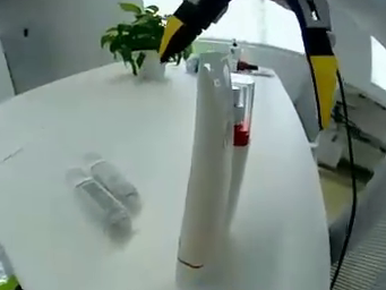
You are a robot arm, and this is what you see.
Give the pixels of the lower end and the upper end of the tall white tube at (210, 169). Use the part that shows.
(188, 284) and (212, 52)

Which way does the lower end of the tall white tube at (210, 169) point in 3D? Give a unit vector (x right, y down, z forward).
(-0.05, 0.89, 0.44)

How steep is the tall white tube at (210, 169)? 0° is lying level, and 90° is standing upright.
89°

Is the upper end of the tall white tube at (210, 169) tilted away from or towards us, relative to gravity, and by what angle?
1° towards us

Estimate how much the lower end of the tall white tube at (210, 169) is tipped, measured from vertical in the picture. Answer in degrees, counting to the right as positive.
-6

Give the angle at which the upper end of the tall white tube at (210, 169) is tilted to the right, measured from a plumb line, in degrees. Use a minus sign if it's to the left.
-1

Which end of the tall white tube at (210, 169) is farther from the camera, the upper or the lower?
the lower end

